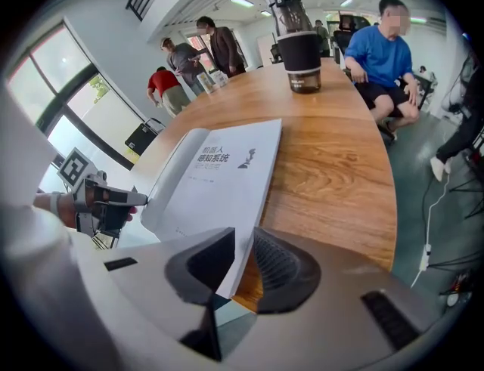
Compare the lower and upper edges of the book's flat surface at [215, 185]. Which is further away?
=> Upper
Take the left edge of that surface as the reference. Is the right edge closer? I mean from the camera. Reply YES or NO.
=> YES
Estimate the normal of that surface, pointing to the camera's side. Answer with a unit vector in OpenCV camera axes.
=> x=-0.40, y=-0.44, z=-0.81
